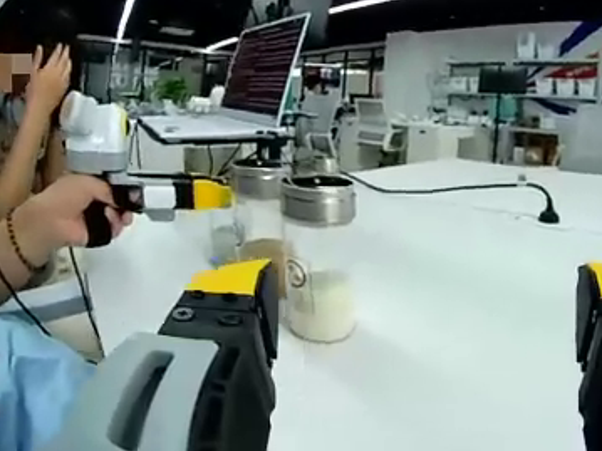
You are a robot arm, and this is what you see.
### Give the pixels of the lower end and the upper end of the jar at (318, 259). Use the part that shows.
(322, 342) and (318, 174)

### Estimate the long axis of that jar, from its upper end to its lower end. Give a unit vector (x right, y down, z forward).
x=-0.01, y=0.93, z=0.36

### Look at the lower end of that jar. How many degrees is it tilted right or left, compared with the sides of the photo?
Right by 1 degree

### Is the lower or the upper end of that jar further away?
The lower end

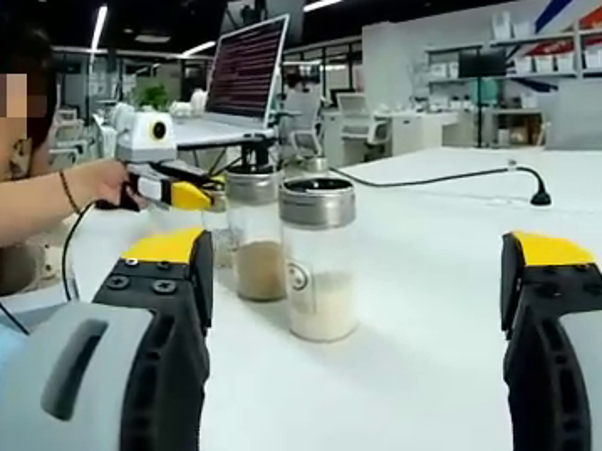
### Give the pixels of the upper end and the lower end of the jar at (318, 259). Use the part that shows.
(313, 176) and (325, 341)

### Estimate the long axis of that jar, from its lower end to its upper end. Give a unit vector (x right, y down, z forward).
x=-0.05, y=-0.94, z=-0.35

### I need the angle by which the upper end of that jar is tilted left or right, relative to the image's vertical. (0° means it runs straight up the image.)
Left by 4 degrees

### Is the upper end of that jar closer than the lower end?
Yes

